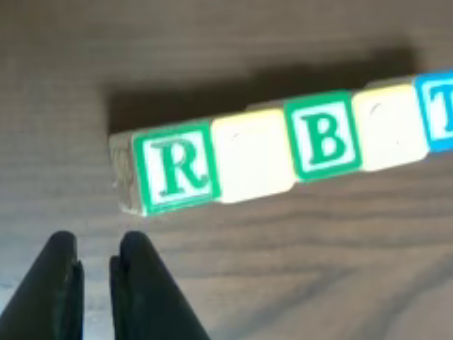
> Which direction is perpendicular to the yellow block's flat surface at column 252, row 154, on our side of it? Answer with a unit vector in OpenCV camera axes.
x=0.44, y=0.06, z=-0.90
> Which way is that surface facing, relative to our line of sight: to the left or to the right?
Right.
